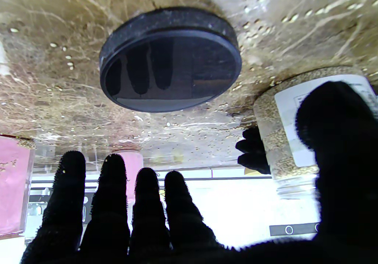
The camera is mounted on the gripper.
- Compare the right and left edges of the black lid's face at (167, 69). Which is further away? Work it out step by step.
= Normal (right, down, forward): [0.15, 0.93, -0.34]
Result: Right.
